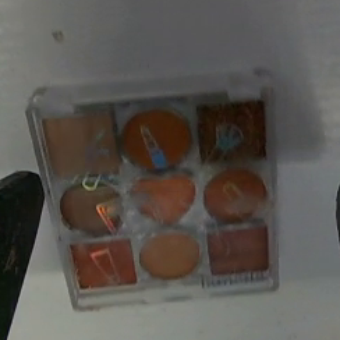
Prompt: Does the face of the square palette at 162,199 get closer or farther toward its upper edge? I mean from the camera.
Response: closer

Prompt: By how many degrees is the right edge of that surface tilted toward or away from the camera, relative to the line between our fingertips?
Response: 4° away

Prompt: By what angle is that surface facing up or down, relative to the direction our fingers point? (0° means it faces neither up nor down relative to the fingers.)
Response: 26° up

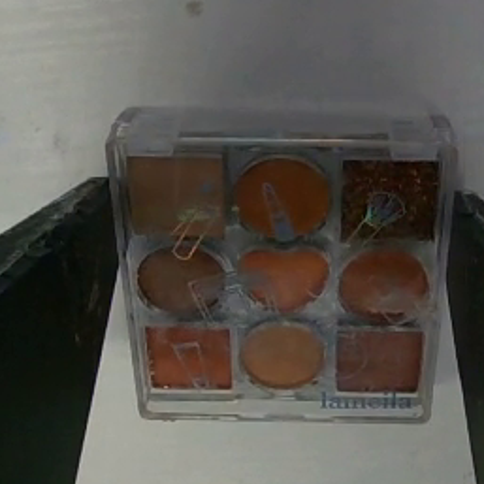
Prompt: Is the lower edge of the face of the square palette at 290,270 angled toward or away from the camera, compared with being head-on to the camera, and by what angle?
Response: 31° away

